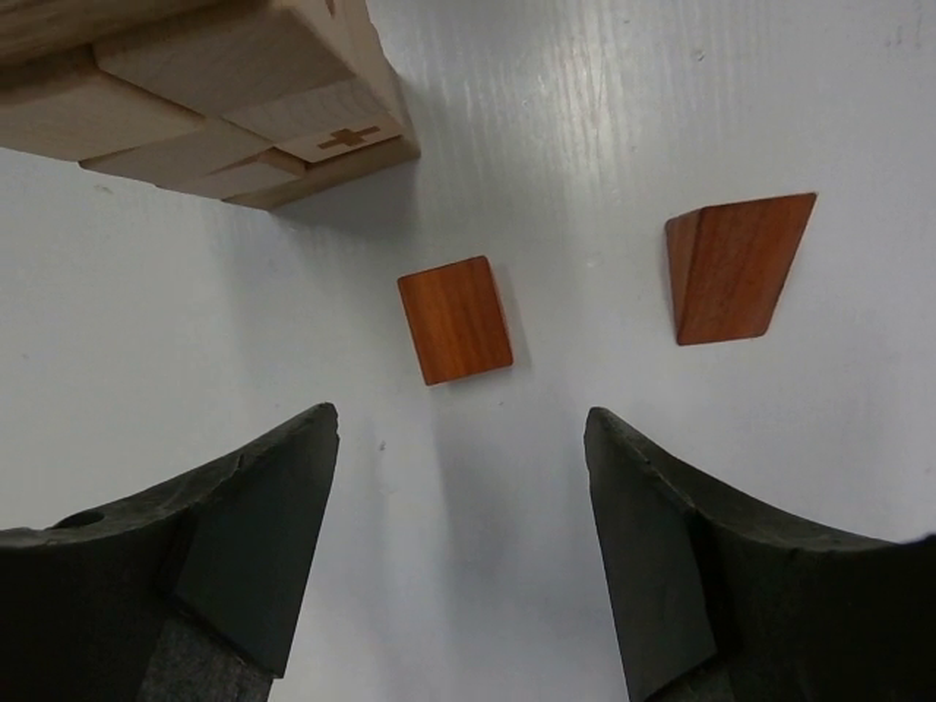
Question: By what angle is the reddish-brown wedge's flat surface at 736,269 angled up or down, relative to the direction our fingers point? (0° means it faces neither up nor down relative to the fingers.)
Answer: down by 3 degrees

